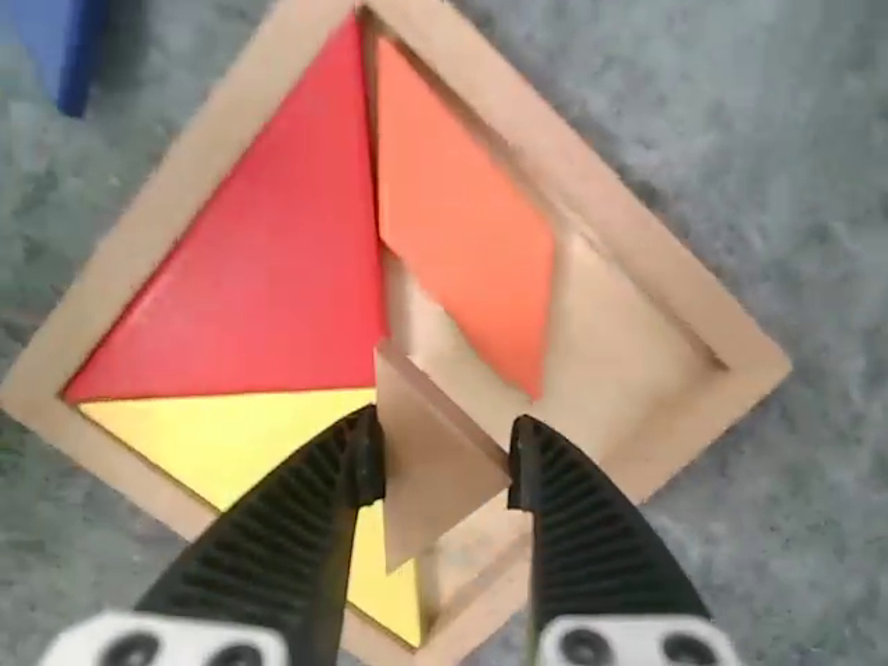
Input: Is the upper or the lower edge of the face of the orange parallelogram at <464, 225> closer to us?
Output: the upper edge
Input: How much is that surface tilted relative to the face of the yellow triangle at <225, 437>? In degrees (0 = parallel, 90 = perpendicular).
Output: 2°
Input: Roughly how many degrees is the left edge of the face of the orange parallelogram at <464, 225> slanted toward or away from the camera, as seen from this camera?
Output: toward the camera by 1°
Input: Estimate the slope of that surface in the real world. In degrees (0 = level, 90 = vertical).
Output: 2°
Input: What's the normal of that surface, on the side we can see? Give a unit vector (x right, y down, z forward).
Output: [-0.01, 0.33, -0.94]
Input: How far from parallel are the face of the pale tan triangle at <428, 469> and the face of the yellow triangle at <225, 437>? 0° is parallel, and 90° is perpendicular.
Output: 17°
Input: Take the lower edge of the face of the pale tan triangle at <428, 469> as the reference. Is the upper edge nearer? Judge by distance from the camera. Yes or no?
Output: yes
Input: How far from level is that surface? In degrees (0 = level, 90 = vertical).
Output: 17°
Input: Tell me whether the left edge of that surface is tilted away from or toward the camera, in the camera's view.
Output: away from the camera
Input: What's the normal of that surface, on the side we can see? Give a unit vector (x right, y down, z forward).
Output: [-0.28, 0.32, -0.91]
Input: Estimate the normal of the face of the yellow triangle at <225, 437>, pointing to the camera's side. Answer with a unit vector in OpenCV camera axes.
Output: [0.02, 0.30, -0.95]
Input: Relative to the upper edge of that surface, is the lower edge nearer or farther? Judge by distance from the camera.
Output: farther
